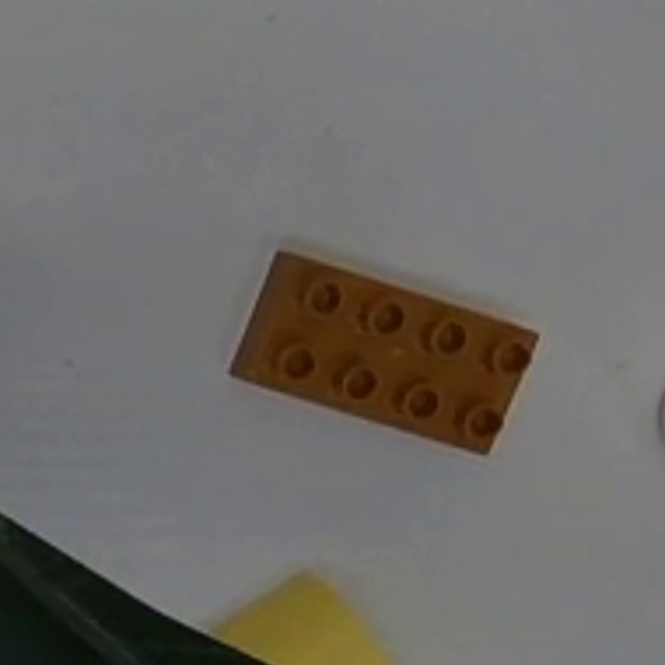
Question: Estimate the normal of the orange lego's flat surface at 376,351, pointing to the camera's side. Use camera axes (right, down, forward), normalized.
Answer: (0.45, 0.15, -0.88)

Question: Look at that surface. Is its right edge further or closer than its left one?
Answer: further

